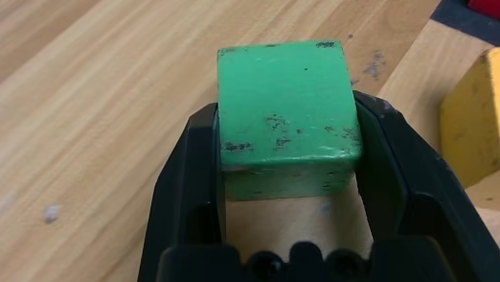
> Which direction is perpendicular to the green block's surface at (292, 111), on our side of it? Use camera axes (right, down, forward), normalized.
[-0.05, -0.40, -0.92]
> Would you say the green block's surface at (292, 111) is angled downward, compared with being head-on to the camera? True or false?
False.
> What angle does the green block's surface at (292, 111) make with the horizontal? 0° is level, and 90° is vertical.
3°.
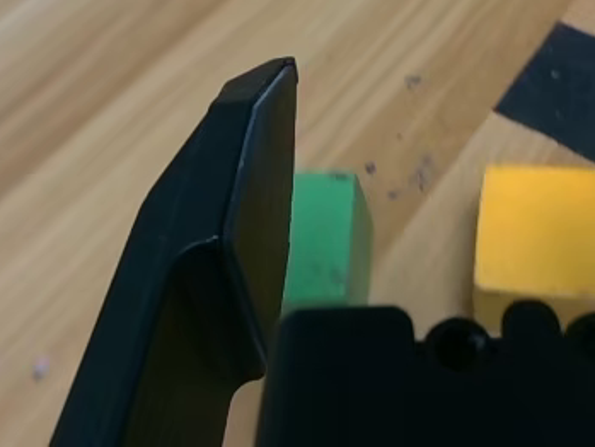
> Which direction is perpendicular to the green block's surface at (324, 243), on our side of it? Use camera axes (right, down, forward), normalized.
[-0.18, -0.42, -0.89]
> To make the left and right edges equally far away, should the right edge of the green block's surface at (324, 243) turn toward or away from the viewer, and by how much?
Turn it 9° away from the viewer.
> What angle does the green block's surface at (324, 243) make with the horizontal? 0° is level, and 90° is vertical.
2°.
